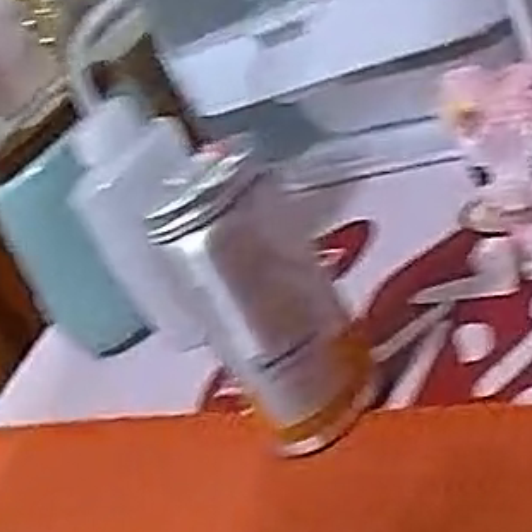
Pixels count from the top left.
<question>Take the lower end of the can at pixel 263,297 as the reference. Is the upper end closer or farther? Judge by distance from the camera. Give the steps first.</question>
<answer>Ends: upper 197,155; lower 338,437
Axis, lower to upper (right, down, forward): [-0.47, -0.83, -0.29]
Result: closer</answer>
